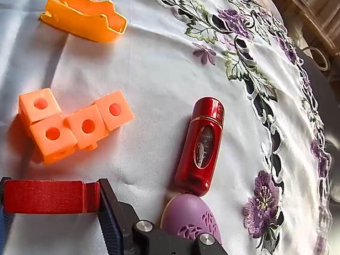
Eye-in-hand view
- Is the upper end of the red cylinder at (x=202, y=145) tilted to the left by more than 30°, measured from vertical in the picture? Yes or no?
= No
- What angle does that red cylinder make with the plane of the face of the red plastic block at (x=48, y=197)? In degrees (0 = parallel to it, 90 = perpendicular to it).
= 6°
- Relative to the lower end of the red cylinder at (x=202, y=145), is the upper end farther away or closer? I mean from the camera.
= Farther away
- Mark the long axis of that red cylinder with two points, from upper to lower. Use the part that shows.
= (x=212, y=97) and (x=187, y=192)
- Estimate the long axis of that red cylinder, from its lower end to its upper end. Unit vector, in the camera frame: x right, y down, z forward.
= [0.29, -0.79, 0.54]
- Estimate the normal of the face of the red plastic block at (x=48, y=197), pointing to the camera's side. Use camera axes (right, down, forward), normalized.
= [0.45, -0.29, -0.85]
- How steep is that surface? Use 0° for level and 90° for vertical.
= 6°
